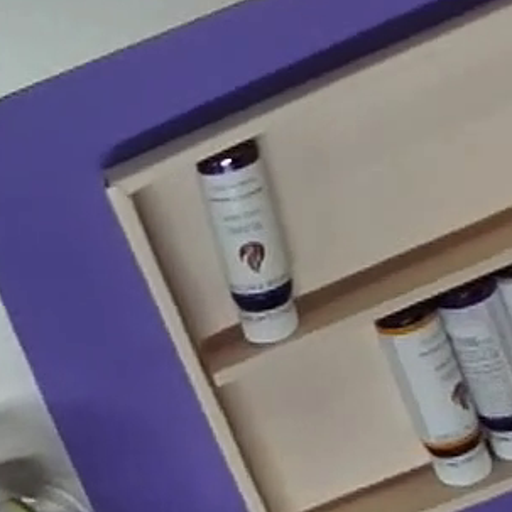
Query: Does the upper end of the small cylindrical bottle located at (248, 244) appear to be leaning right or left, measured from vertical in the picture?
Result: Left
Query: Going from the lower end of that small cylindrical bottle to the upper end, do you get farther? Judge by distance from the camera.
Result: No
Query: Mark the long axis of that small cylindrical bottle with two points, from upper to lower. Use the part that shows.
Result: (223, 146) and (273, 342)
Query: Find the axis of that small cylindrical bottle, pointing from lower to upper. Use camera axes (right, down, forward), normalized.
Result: (-0.22, -0.91, -0.34)
